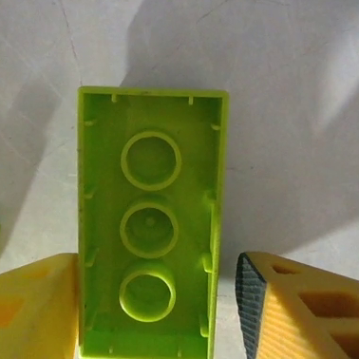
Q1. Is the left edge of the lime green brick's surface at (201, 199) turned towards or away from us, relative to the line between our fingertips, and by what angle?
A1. 0°

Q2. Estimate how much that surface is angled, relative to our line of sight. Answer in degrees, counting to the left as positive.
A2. -7

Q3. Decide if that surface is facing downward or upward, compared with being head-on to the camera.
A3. Down

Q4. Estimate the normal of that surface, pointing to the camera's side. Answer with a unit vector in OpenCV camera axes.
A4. [0.06, 0.24, -0.97]

